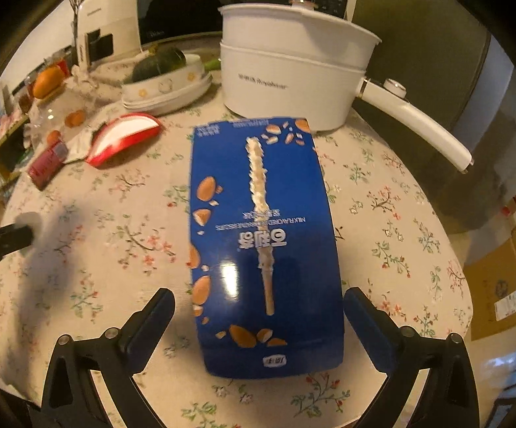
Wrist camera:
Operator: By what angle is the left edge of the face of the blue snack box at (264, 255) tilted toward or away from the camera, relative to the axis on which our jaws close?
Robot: away from the camera by 2°
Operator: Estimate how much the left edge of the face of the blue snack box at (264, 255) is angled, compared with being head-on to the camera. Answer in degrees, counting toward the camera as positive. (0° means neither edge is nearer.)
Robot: 0
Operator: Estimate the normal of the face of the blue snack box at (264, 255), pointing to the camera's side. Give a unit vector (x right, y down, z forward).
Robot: [-0.03, -0.30, -0.95]
